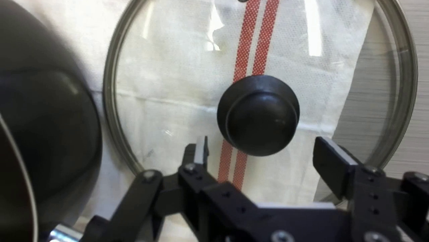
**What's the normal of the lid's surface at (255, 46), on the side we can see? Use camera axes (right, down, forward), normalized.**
(-0.04, 0.29, -0.95)

